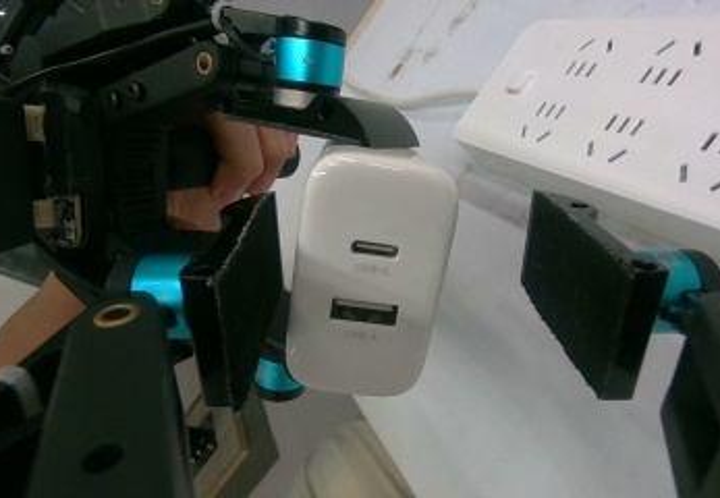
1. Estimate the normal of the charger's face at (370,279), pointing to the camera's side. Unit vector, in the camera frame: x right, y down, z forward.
(-0.08, 0.30, -0.95)
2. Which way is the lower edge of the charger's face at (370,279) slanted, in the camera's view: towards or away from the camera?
Away.
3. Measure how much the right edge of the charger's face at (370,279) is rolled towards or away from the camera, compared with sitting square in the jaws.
4° towards.
